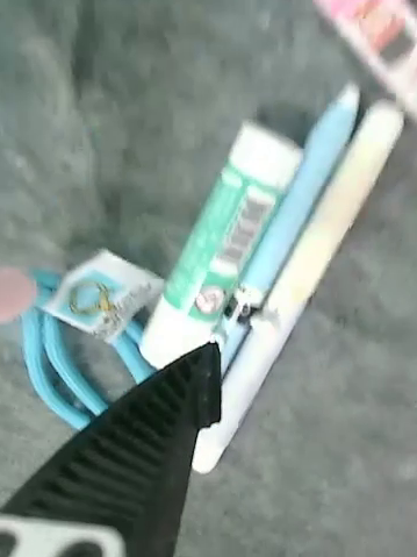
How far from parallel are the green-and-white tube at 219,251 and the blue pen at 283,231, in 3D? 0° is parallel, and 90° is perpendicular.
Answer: 3°
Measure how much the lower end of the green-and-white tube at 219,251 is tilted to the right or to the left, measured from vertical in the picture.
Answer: 26° left
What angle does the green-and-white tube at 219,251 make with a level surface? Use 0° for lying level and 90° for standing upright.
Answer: 7°
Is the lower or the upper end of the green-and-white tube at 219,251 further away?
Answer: lower
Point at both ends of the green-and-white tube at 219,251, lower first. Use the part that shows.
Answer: 160,369 and 278,133
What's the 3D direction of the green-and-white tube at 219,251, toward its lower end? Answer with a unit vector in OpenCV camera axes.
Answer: [-0.43, 0.87, 0.26]
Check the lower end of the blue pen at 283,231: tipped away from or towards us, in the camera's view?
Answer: away
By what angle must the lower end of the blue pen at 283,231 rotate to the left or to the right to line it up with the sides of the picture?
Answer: turn it 27° right
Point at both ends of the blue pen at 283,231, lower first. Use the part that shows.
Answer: 213,367 and 357,86
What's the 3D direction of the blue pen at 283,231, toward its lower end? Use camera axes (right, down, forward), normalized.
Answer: [-0.41, 0.86, 0.30]
